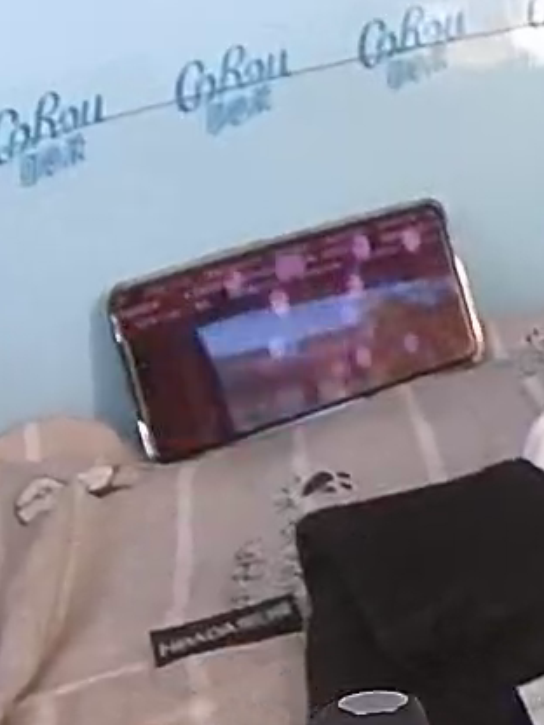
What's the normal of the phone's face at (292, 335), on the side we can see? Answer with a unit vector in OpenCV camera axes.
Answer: [0.13, -0.17, -0.98]
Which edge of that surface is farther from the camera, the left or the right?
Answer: the right edge
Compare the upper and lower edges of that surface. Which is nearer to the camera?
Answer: the lower edge
